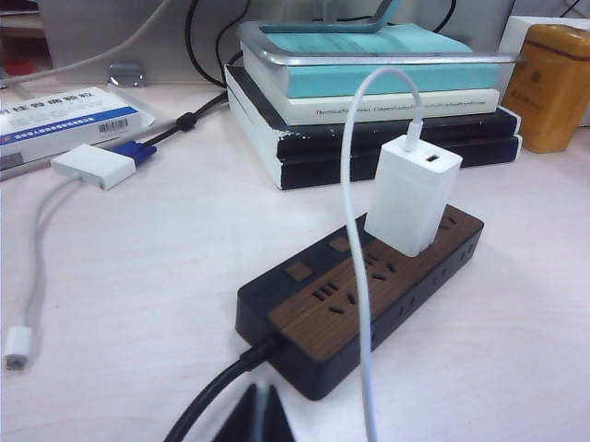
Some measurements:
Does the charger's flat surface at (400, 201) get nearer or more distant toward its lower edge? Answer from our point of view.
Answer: more distant
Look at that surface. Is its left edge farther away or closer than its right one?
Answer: farther away
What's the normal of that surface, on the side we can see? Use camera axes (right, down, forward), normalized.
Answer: [-0.72, 0.34, -0.60]
